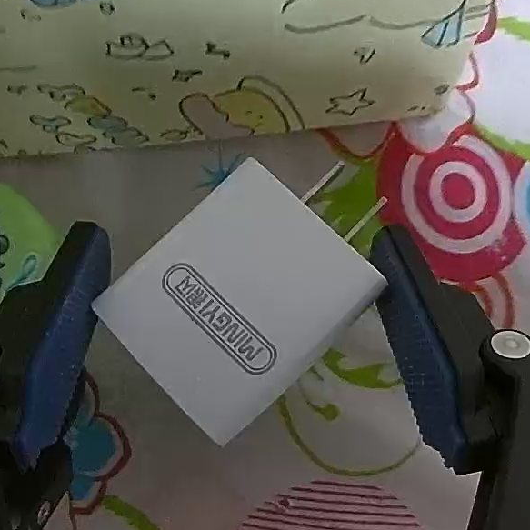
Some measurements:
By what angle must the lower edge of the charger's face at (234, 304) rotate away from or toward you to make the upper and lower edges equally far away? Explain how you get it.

Normal (right, down, forward): (-0.05, -0.15, -0.99)
Result: turn it away from me by 5°

